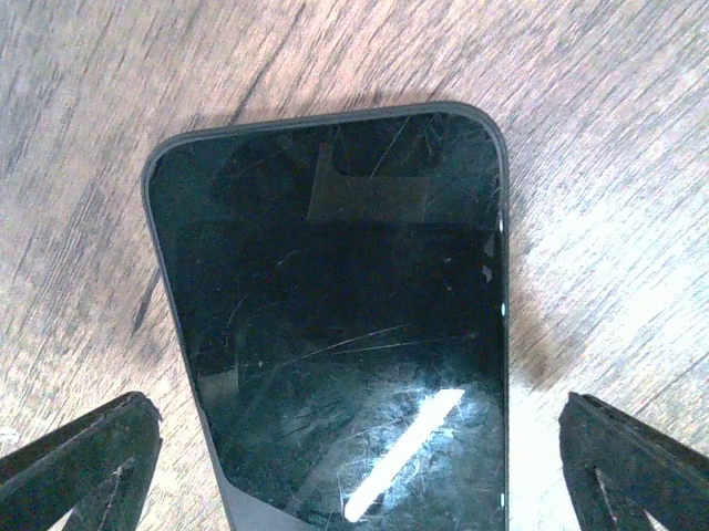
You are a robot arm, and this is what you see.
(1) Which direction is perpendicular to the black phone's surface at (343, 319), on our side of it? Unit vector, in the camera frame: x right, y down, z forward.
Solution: (-0.05, 0.32, -0.95)
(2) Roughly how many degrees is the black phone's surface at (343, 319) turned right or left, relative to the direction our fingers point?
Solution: Left by 2°
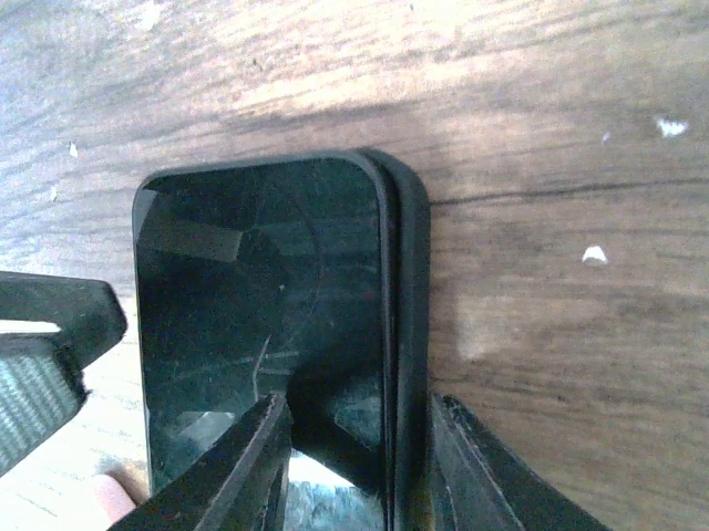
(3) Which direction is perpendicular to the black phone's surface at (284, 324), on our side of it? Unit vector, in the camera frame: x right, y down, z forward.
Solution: (-0.44, 0.07, -0.90)
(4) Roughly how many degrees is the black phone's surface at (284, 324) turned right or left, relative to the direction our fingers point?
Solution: Left by 27°
